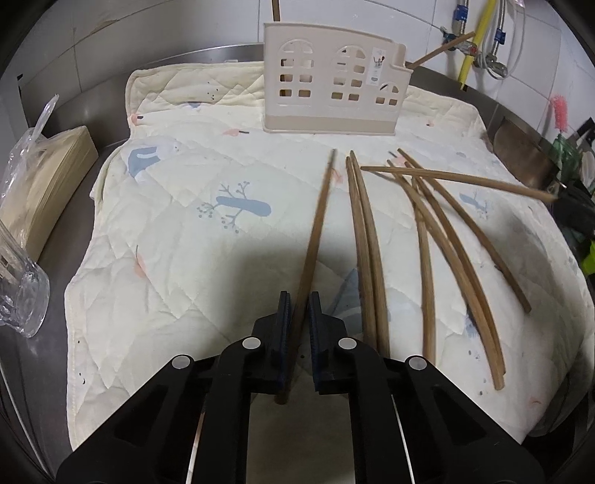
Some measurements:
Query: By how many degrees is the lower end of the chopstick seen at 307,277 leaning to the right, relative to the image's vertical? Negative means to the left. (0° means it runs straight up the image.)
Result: -11
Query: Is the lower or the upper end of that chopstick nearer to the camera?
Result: lower
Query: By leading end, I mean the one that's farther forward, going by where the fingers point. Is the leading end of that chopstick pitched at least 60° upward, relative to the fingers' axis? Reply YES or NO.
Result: NO
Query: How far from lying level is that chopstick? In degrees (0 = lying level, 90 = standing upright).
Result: 1°
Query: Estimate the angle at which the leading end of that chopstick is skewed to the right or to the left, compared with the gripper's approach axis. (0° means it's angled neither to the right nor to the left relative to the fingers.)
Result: 14° right
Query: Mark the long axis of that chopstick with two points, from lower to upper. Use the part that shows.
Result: 280,404 and 332,148
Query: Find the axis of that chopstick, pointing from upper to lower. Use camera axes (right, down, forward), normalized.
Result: (-0.20, 0.76, -0.62)
